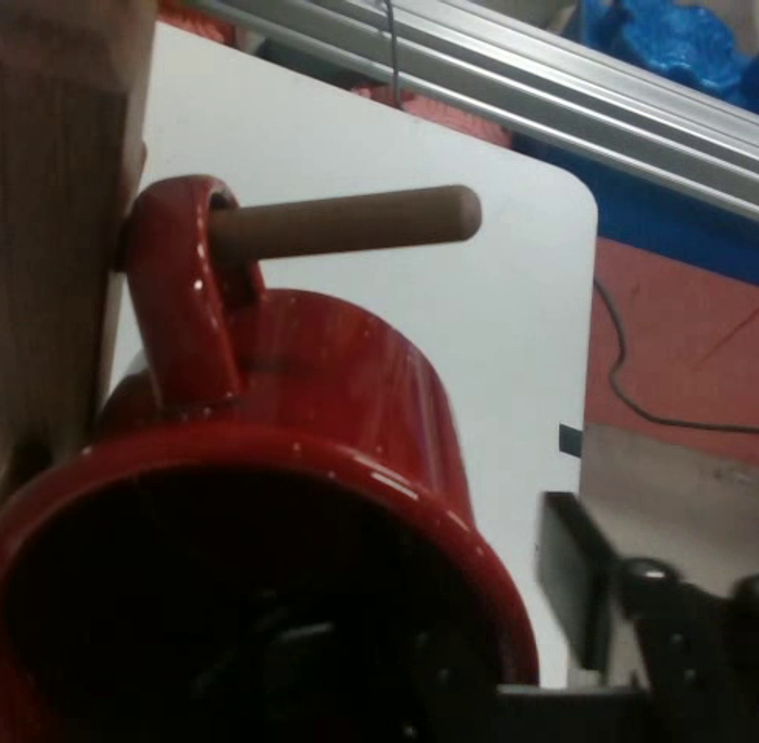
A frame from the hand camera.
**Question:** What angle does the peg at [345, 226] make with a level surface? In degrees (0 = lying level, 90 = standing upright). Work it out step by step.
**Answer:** Ends: left [210, 239]; right [482, 212]
Axis, right to left (right, down, forward): (-0.96, 0.04, 0.27)
Up: (0.31, -0.50, -0.81)
Result: 32 deg

